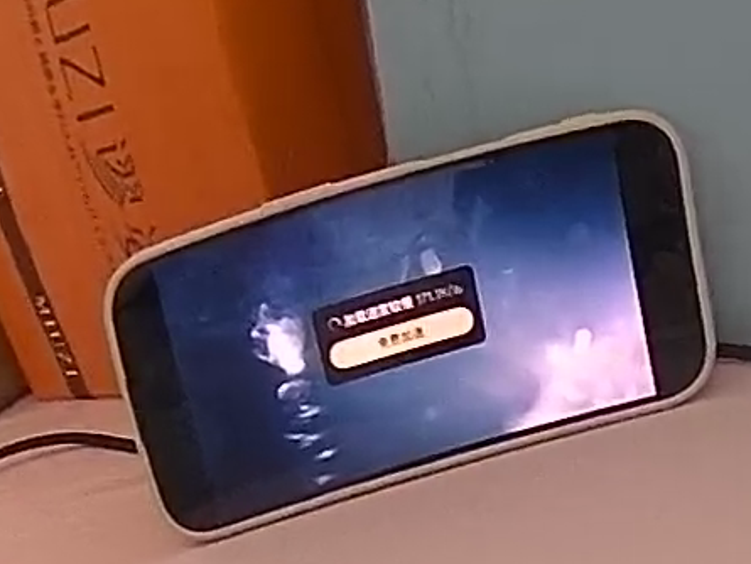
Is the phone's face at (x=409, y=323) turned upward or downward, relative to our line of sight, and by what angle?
down by 10°

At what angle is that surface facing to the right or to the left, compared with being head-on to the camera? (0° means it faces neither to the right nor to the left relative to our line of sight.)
left by 7°

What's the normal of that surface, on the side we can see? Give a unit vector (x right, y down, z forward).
[-0.15, 0.14, -0.98]

